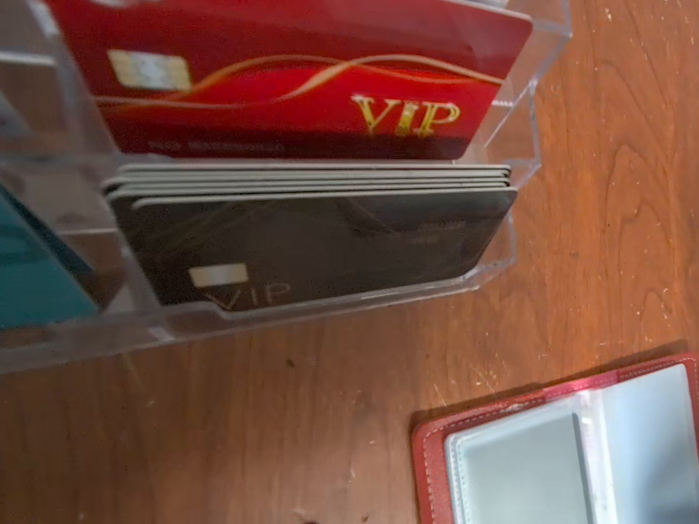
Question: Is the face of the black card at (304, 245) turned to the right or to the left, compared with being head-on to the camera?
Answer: To the right

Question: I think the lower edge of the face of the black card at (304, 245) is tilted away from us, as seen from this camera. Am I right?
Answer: Yes

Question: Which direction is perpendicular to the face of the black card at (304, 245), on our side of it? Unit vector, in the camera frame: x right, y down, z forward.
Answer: [0.21, 0.82, -0.53]

